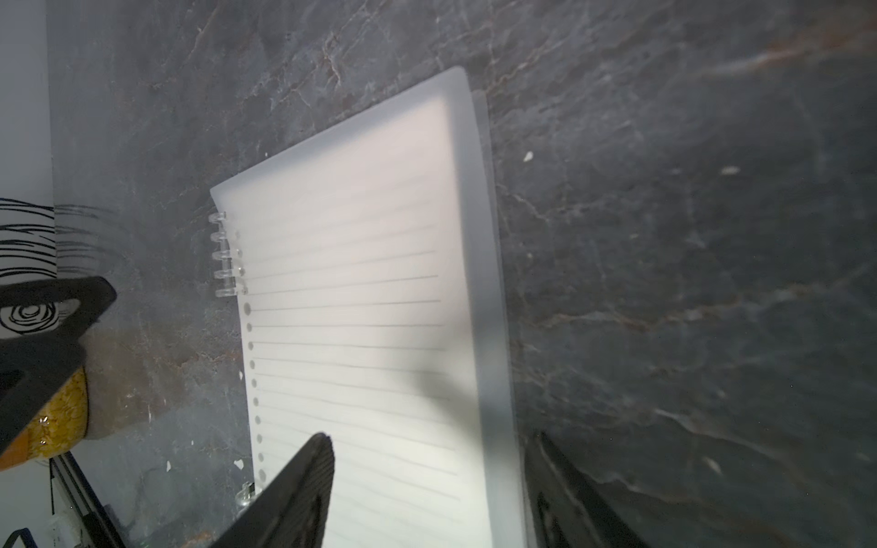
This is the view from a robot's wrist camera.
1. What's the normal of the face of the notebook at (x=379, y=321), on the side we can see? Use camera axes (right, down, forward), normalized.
x=-0.48, y=0.06, z=-0.88
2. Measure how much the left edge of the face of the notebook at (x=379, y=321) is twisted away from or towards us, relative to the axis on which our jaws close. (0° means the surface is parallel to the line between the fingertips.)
30 deg away from us.
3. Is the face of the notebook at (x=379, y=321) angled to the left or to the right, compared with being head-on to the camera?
To the left.
